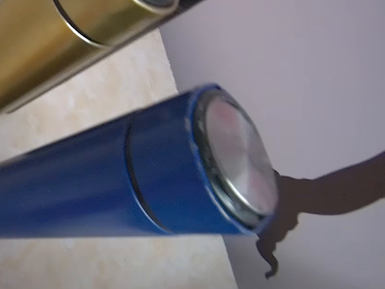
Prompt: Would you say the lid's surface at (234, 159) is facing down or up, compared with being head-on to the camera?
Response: up

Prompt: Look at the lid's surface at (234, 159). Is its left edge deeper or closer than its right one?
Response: closer

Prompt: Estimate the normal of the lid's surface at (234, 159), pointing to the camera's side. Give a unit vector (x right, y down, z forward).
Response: (0.85, -0.29, -0.44)

